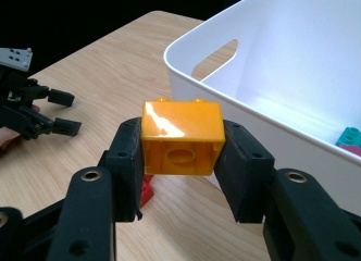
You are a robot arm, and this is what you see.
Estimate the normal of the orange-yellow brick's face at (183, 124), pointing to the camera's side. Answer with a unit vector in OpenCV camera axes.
x=0.02, y=-0.56, z=-0.83
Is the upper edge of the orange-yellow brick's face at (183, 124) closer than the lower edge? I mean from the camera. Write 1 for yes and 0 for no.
0
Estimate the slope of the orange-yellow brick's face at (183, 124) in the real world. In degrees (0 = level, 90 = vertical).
11 deg
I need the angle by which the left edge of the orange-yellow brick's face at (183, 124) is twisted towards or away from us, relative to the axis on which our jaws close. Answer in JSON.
{"direction": "away", "degrees": 3}
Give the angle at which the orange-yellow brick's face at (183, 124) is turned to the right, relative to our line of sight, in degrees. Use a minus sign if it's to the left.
2
